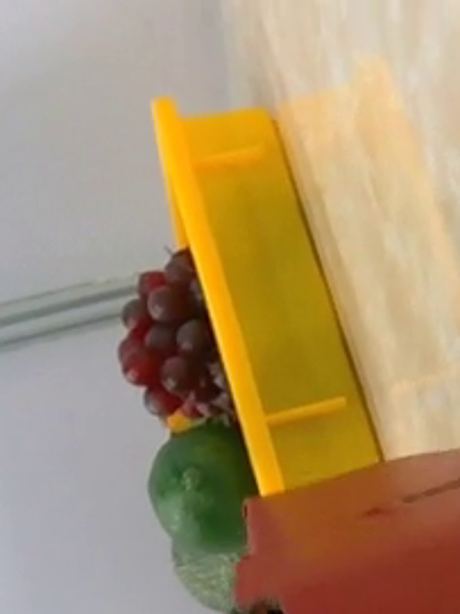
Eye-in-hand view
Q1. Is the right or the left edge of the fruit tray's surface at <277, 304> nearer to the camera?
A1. left

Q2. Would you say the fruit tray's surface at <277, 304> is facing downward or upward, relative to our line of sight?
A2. up

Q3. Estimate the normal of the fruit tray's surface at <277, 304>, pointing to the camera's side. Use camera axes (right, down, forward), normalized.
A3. x=0.17, y=-0.53, z=-0.83

